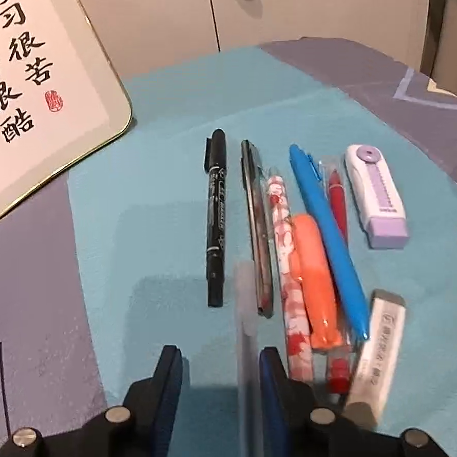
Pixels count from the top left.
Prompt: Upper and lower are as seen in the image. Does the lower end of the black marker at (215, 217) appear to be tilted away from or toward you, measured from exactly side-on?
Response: toward

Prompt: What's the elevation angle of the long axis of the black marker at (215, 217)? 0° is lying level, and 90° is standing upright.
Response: 2°

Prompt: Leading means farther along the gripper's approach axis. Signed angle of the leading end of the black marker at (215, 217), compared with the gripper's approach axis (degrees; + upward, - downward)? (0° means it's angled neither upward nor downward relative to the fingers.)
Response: 45

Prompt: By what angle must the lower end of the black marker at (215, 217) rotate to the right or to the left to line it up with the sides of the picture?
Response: 0°

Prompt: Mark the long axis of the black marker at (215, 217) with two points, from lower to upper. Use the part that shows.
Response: (215, 306) and (216, 129)

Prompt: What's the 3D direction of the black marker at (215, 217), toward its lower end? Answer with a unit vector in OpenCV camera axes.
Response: (0.02, 0.78, -0.62)

